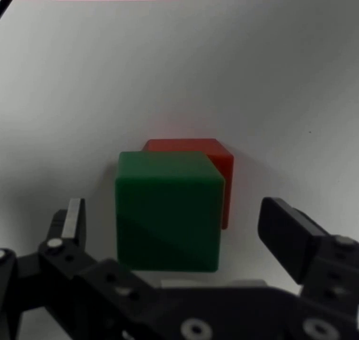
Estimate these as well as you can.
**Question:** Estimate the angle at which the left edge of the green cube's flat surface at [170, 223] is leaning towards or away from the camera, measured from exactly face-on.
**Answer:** towards the camera by 5 deg

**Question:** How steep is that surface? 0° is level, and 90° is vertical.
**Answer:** 3 deg

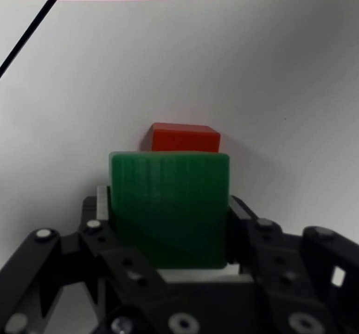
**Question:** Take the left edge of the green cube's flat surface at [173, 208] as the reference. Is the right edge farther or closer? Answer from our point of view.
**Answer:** farther

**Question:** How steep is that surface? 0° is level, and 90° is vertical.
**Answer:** 11 deg

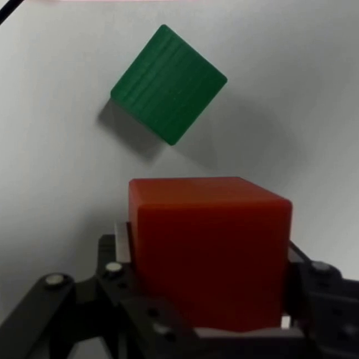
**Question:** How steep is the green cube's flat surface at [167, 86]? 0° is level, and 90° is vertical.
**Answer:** 0 deg

